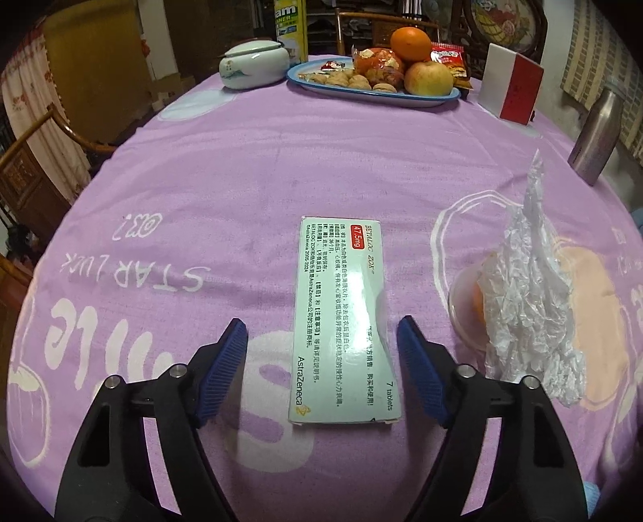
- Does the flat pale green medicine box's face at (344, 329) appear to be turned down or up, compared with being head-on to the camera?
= up
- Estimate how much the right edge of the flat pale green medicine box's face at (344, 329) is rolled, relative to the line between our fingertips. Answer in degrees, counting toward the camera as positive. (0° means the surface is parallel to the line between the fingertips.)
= 2
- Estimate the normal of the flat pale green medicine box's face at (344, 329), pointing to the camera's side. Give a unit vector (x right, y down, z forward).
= x=-0.03, y=-0.55, z=-0.83
